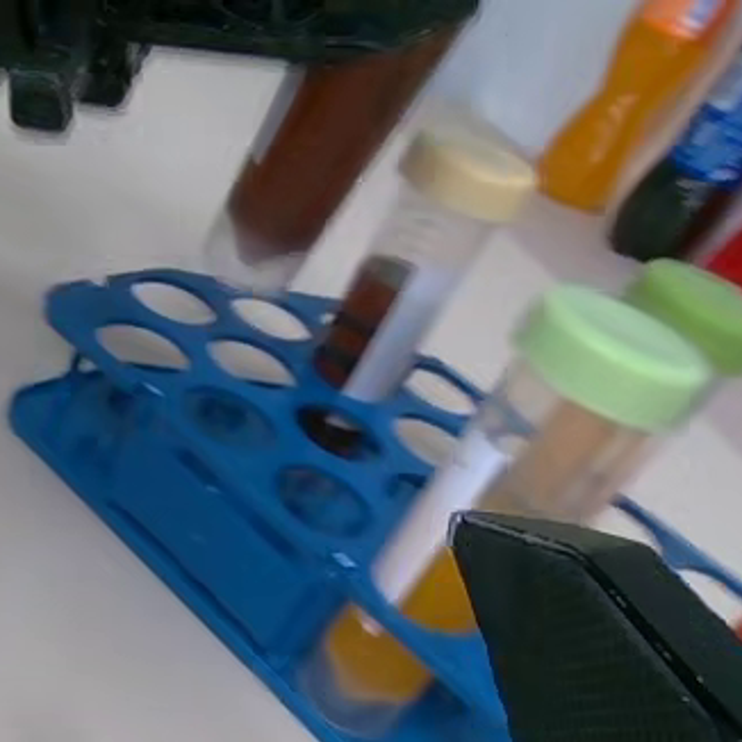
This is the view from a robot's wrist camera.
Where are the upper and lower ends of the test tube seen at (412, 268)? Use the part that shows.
(490, 130) and (343, 391)
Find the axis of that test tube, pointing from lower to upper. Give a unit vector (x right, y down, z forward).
[0.43, -0.79, -0.43]
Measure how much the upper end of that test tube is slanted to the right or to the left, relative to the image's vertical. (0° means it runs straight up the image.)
29° to the right
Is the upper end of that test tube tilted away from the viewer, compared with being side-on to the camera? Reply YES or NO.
NO
